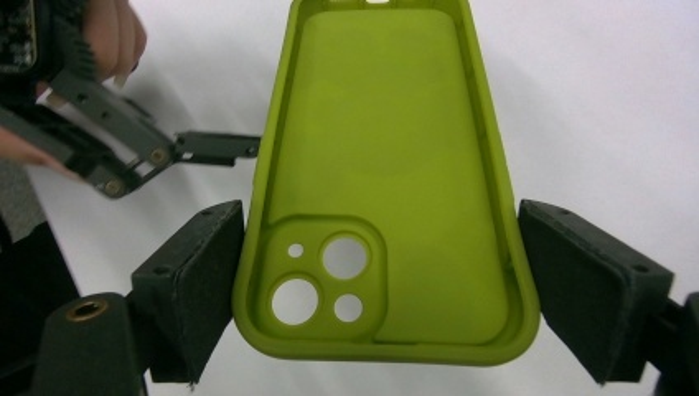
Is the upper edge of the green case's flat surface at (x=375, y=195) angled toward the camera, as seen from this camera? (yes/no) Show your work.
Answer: Normal (right, down, forward): (-0.01, -0.46, -0.89)
Result: No.
